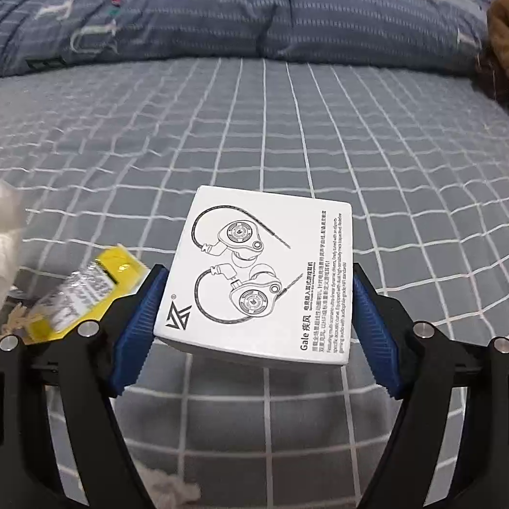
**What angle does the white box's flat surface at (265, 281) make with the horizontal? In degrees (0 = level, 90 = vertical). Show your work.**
Normal (right, down, forward): x=-0.03, y=-0.45, z=-0.89
Up: x=0.02, y=-0.60, z=-0.80
Result: 10 deg

